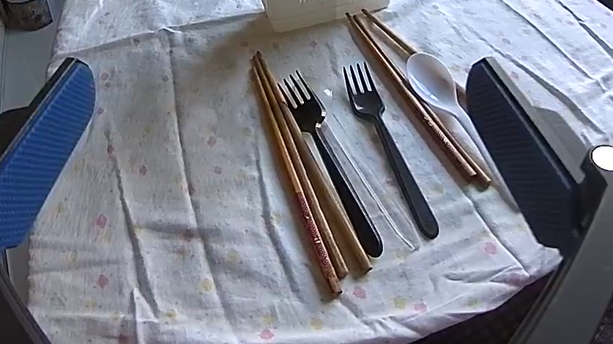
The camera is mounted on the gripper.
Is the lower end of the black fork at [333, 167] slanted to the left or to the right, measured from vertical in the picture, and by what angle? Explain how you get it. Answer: Ends: lower [377, 257]; upper [290, 76]
Result: 26 degrees right.
